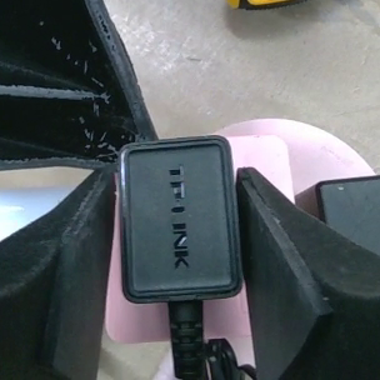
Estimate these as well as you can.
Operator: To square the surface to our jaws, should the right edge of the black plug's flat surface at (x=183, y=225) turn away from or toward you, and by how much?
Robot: Turn it away from me by 4°.
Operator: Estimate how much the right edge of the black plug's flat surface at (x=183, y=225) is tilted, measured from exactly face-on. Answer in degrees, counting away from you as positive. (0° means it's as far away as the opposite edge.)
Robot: -3
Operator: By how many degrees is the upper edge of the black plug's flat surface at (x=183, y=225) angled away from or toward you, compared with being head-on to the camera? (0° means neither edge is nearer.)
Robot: Away by 7°.
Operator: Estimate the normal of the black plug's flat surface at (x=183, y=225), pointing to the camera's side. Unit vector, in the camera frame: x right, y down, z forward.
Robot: x=-0.05, y=-0.19, z=-0.98
